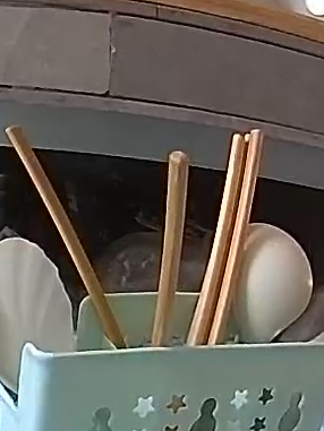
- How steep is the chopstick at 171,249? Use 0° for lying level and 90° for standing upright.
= 69 deg.
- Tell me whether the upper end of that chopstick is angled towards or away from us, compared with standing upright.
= Towards.
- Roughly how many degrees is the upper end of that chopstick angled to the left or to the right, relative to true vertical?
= Left by 3 deg.
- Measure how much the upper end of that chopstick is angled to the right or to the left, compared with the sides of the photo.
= Right by 6 deg.
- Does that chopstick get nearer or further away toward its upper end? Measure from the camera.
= Nearer.
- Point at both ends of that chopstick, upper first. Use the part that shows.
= 180,151 and 158,347
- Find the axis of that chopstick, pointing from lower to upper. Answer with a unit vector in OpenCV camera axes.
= (0.09, -0.78, -0.62)
